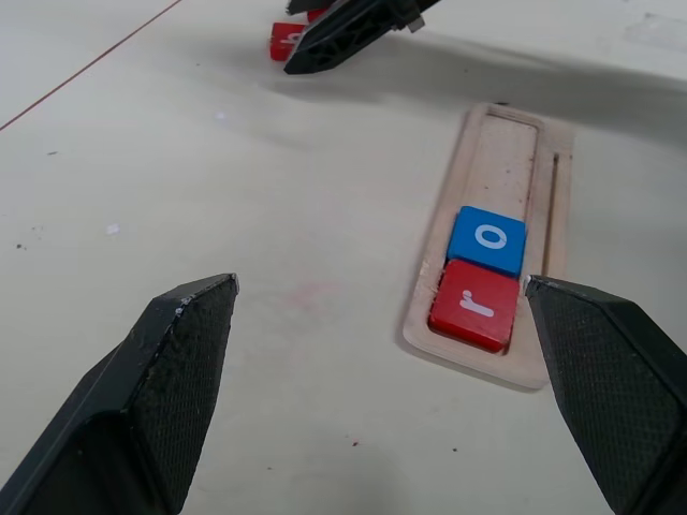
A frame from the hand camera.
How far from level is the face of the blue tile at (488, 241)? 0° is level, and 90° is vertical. 1 degree
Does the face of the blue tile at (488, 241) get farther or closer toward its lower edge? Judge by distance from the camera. Closer
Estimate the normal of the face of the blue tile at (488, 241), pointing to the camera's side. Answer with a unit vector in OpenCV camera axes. (0.02, -0.59, -0.81)
